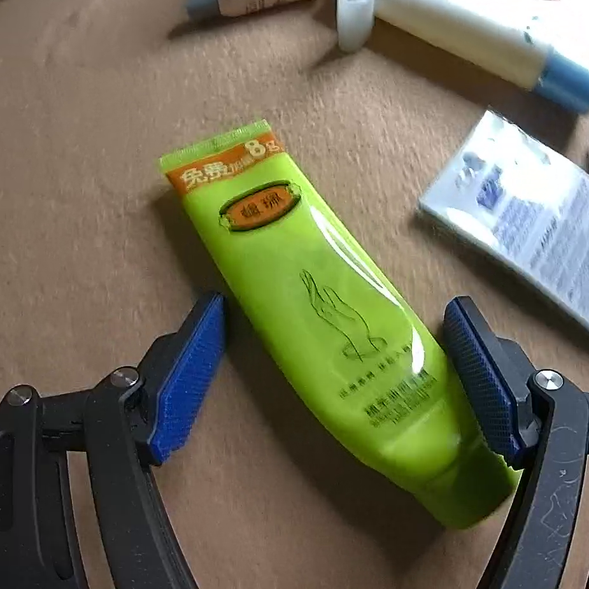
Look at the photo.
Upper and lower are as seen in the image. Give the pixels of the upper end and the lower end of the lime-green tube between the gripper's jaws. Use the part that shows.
<204, 127> and <490, 515>
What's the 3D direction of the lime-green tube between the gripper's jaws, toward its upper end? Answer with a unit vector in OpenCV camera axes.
(-0.53, -0.79, 0.30)
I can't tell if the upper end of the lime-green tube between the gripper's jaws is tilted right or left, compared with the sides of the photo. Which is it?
left
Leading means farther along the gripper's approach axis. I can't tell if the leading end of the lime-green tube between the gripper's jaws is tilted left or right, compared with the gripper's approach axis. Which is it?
left
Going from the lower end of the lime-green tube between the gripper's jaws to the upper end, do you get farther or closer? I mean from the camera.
farther
